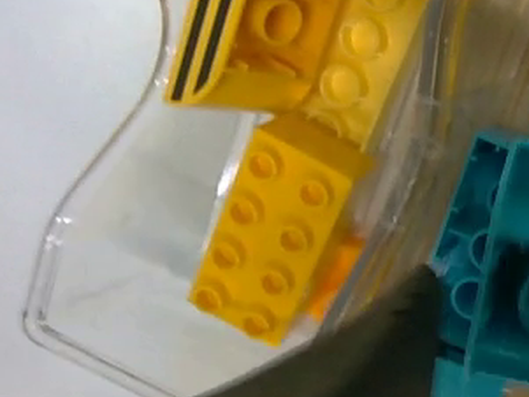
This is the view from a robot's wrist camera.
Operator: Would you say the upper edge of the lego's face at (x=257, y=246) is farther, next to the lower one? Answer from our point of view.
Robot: Nope.
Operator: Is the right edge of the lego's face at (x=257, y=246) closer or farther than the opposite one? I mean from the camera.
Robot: Closer.
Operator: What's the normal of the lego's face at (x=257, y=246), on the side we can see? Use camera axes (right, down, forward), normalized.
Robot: [-0.48, 0.27, -0.84]
